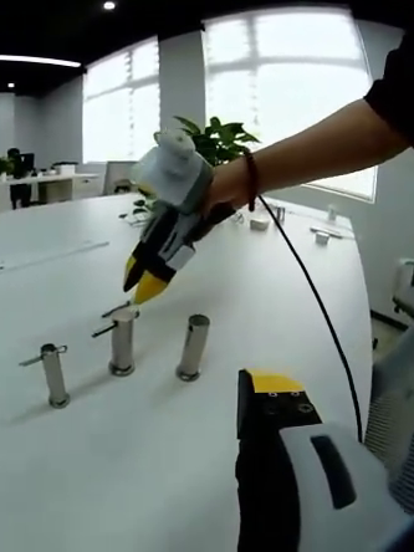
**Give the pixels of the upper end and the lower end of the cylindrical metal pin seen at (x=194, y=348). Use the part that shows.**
(x=201, y=315) and (x=185, y=381)

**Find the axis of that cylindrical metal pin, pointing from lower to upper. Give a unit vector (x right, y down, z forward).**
x=0.14, y=-0.91, z=-0.40

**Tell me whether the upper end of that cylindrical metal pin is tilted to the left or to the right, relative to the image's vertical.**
Right.

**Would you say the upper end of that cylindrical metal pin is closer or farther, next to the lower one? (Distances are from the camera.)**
Closer.

